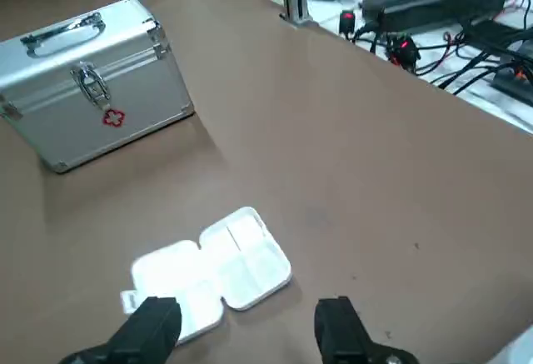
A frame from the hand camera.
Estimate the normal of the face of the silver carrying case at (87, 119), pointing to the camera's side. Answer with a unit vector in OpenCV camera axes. [0.47, 0.60, -0.65]
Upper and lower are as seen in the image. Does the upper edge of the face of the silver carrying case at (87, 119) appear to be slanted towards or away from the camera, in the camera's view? towards
